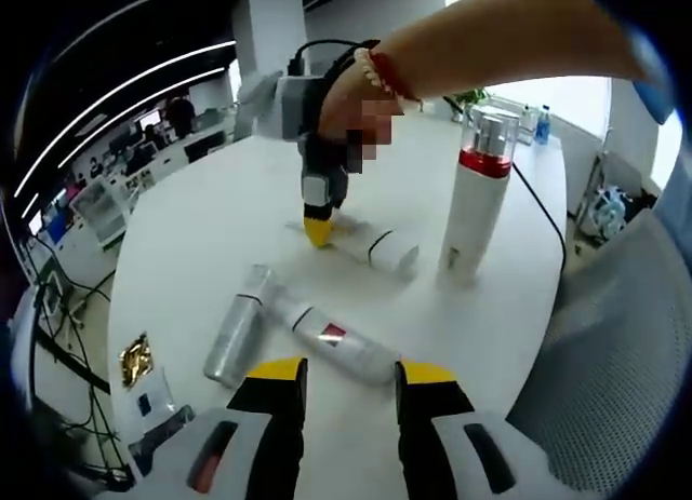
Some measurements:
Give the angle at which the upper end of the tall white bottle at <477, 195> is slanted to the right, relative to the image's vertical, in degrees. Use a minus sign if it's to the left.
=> 13
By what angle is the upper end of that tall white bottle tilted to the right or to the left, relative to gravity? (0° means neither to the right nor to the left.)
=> 0°
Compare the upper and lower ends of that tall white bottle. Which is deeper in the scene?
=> Lower
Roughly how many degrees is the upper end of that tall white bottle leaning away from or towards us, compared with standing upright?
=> Away by 4°
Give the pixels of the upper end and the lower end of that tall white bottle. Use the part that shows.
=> <492, 107> and <451, 282>
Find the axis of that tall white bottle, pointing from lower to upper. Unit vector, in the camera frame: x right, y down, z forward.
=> x=-0.05, y=-0.78, z=-0.63
